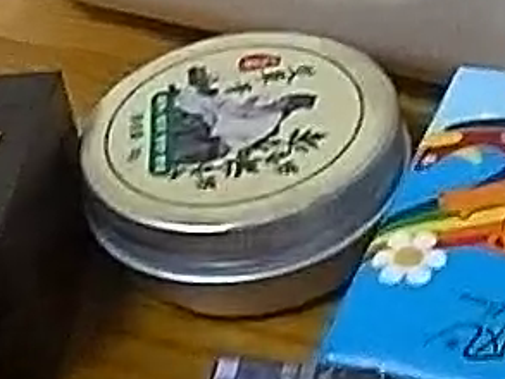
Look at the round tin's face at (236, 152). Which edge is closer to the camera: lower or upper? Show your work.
Normal (right, down, forward): x=-0.16, y=-0.75, z=-0.64
Result: Lower
